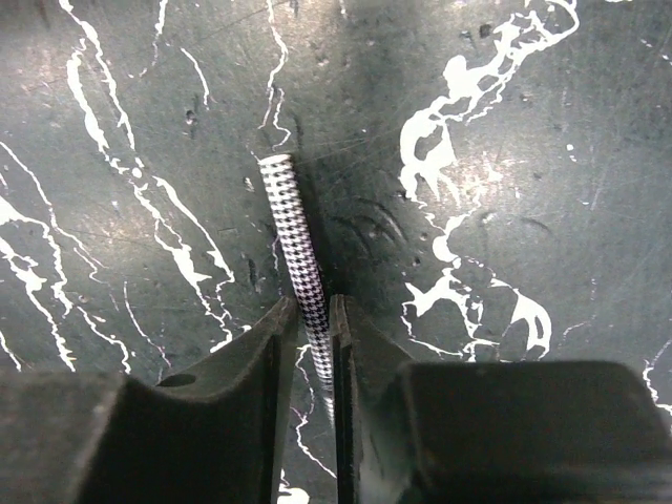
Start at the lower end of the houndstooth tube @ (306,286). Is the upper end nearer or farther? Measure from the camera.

nearer

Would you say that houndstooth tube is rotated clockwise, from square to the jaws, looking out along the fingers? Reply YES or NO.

NO

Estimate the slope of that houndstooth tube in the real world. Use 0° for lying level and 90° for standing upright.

2 deg

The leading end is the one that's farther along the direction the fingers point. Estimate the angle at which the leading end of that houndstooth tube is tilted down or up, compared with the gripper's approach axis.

up by 64 deg

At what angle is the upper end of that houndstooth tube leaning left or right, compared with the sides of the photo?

left by 13 deg

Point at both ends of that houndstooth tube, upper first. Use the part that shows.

(276,155) and (337,422)

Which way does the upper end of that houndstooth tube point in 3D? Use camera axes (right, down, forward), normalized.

(-0.17, -0.90, -0.40)

